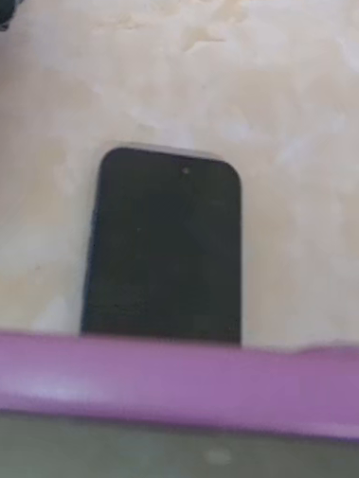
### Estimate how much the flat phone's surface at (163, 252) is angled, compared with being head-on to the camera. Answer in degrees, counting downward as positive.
-14

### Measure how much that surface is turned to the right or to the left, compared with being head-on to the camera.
10 deg right

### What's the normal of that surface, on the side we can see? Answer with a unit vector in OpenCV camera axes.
[0.19, -0.25, -0.95]

